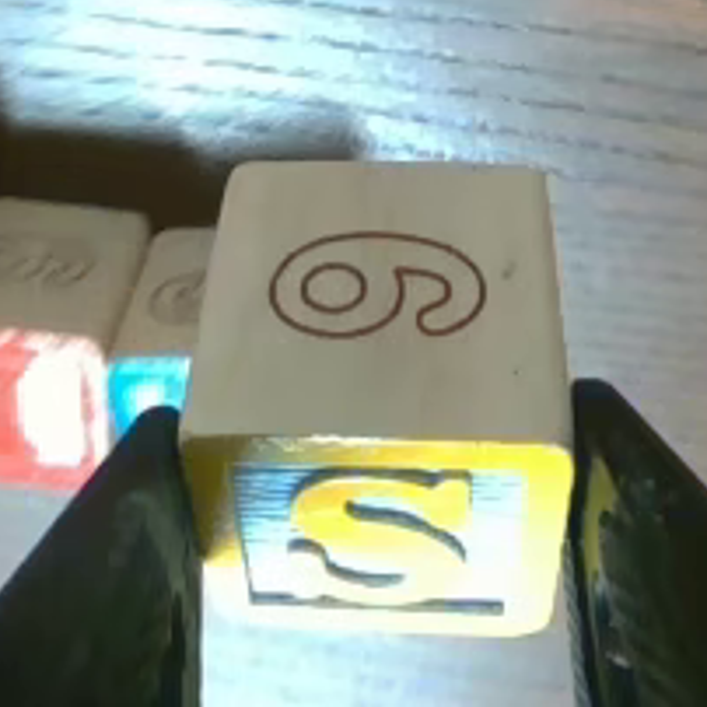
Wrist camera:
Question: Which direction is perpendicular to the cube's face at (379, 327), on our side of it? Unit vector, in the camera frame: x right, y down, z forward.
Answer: (-0.03, -0.64, -0.77)

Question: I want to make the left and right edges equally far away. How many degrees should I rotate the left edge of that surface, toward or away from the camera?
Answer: turn it toward the camera by 1 degree

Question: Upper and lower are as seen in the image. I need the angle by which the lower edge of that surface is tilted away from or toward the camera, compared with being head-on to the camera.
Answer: toward by 41 degrees

